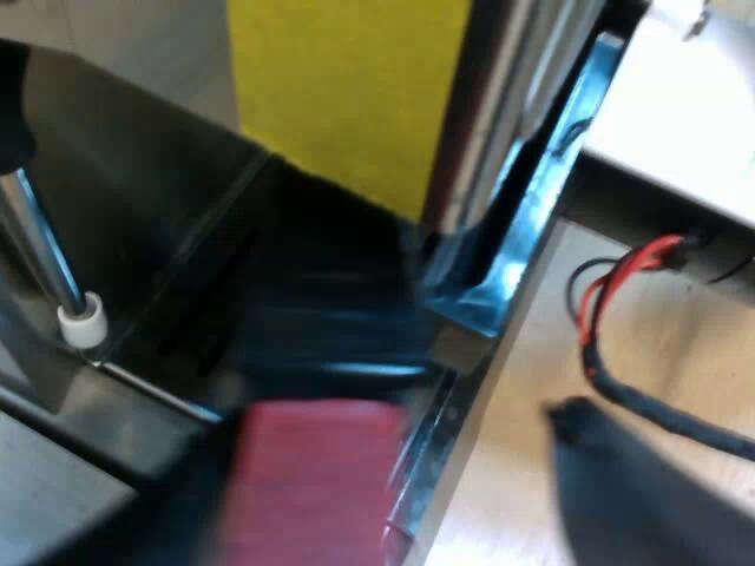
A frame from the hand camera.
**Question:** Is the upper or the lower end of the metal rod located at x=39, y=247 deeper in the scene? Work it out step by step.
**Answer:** Ends: upper x=3, y=174; lower x=74, y=317
Axis, lower to upper (right, down, forward): x=0.15, y=-0.48, z=-0.86
Result: lower

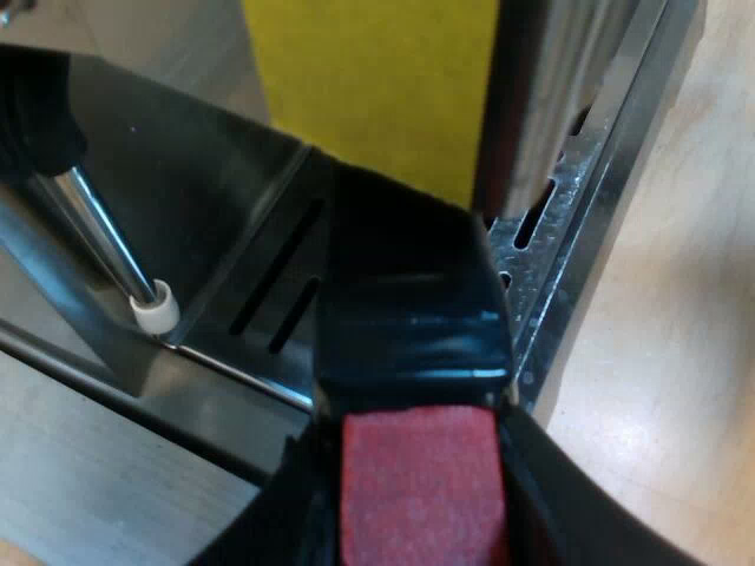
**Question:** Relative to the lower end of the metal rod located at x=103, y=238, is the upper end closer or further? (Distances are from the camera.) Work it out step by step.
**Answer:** Ends: upper x=57, y=168; lower x=148, y=304
Axis, lower to upper (right, down, forward): x=0.02, y=-0.44, z=-0.90
Result: closer

